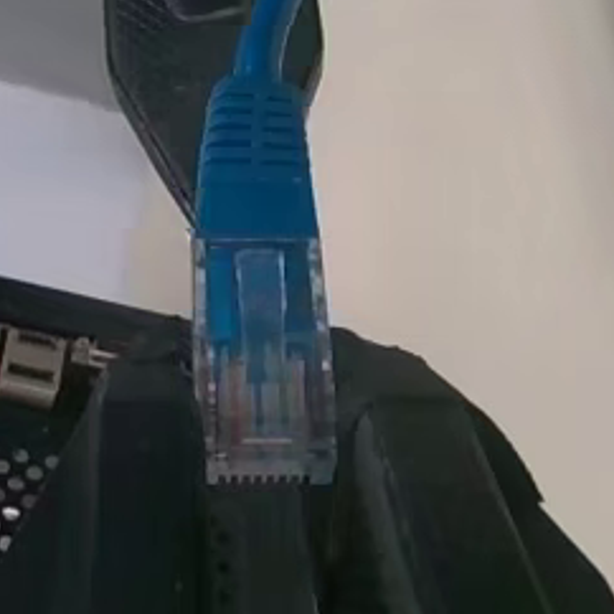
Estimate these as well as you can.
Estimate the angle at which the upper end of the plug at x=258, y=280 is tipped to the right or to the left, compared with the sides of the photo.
Left by 4 deg
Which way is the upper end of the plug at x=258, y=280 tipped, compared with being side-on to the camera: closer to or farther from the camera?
Farther
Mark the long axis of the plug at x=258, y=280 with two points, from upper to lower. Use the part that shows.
x=245, y=76 and x=271, y=486
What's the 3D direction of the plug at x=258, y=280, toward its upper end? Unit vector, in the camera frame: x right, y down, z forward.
(-0.08, -0.91, 0.40)
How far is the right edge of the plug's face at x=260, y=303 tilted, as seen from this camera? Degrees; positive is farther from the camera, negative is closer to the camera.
9
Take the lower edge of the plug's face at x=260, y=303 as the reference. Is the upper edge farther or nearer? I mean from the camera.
Farther
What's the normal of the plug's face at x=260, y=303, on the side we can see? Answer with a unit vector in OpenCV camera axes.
(0.18, -0.42, -0.89)
